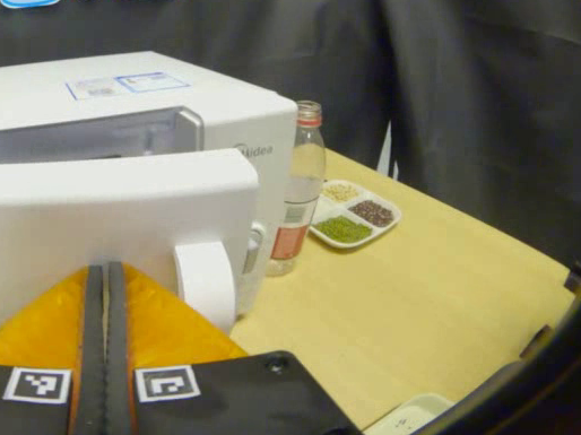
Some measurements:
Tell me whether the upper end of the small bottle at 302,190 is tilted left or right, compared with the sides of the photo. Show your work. Ends: upper 314,101; lower 279,277
Result: right
